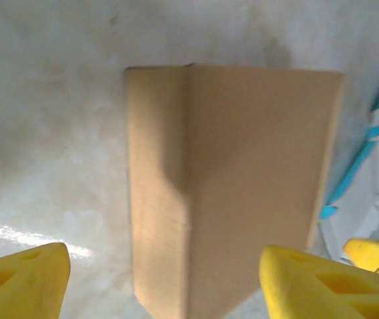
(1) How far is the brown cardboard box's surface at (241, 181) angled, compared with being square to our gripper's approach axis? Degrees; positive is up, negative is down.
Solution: 9
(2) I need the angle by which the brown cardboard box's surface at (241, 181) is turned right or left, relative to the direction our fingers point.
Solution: 37 deg right.
